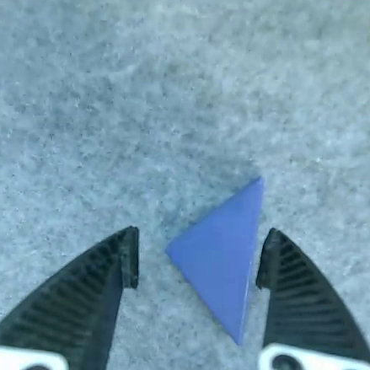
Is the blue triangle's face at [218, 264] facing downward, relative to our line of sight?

yes

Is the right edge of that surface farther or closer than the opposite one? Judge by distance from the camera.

closer

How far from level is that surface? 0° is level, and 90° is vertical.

8°

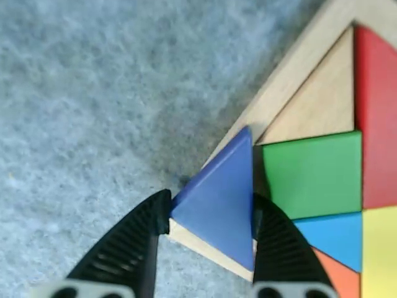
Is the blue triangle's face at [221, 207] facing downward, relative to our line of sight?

yes

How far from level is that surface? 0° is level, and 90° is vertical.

2°

